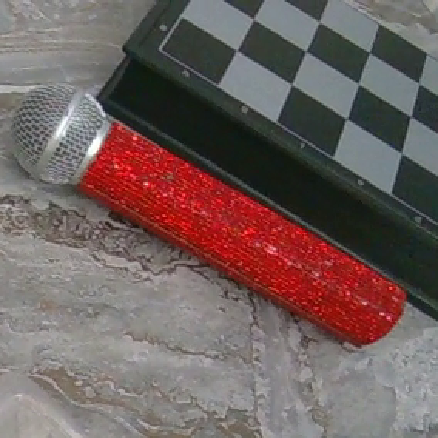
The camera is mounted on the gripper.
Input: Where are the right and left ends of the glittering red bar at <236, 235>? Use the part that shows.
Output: <393, 326> and <95, 155>
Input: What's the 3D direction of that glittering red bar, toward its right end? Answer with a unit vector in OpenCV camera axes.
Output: (0.82, 0.51, 0.27)
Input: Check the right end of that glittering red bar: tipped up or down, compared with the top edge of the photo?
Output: down
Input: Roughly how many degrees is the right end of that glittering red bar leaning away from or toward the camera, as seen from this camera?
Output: away by 19°
